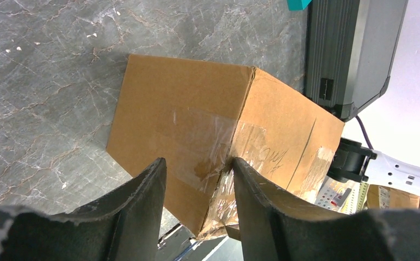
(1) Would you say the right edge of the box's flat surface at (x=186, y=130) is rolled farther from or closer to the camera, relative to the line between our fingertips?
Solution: Closer to the camera.
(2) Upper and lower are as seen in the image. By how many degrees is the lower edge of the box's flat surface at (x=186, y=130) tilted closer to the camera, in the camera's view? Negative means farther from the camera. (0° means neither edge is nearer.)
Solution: 11
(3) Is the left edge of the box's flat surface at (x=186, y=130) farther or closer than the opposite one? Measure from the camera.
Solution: Farther.
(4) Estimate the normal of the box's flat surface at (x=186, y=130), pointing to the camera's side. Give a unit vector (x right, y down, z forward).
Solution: (-0.67, -0.13, -0.73)
